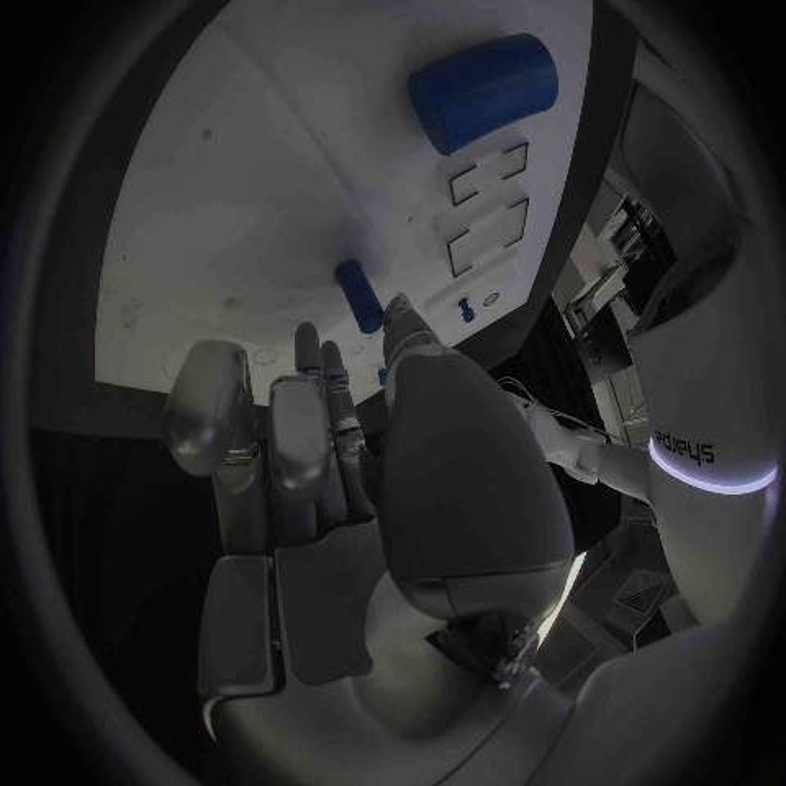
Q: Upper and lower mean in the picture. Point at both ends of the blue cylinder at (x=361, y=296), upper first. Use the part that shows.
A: (x=346, y=262) and (x=376, y=330)
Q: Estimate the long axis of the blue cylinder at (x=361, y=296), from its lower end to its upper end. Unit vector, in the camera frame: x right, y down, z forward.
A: (-0.45, -0.87, 0.20)
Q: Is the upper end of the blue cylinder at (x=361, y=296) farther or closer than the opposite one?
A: farther
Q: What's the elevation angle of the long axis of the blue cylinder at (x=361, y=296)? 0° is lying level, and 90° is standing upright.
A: 86 deg
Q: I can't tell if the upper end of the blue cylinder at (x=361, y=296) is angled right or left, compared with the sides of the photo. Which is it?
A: left
